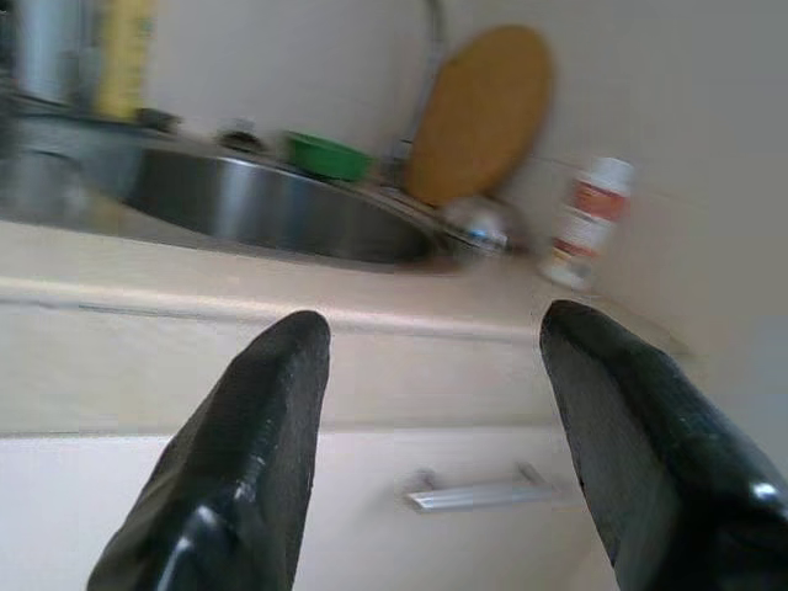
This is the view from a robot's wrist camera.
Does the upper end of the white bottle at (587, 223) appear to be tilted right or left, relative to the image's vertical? Right
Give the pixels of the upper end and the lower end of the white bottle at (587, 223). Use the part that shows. (616, 159) and (560, 283)
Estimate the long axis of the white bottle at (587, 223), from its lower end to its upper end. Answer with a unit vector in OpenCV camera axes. x=0.33, y=-0.91, z=-0.26
